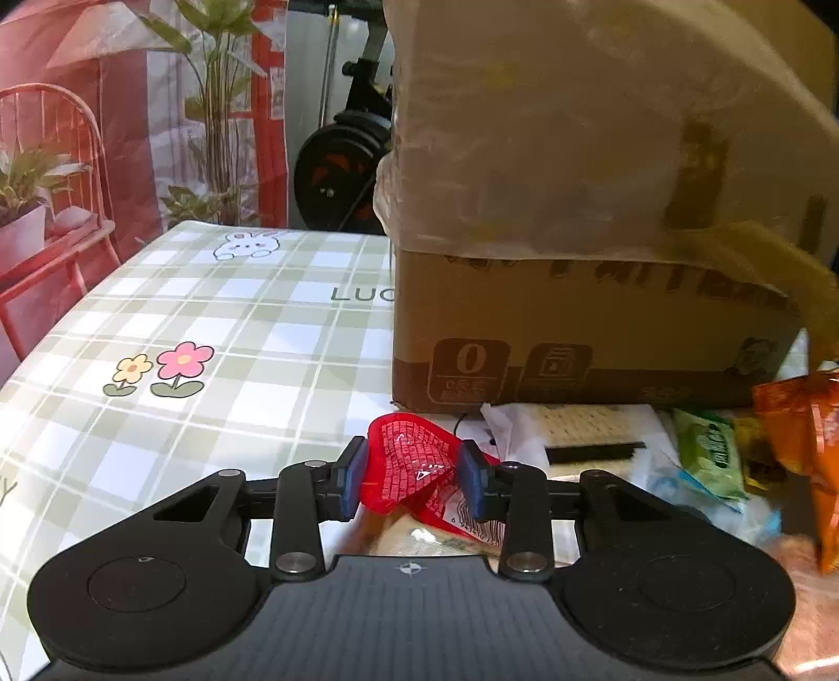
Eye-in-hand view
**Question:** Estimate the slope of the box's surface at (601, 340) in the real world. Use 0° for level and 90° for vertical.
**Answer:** 90 degrees

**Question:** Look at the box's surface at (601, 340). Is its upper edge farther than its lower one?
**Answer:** Nope

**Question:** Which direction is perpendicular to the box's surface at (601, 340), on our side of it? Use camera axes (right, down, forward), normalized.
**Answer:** [0.03, 0.63, -0.78]

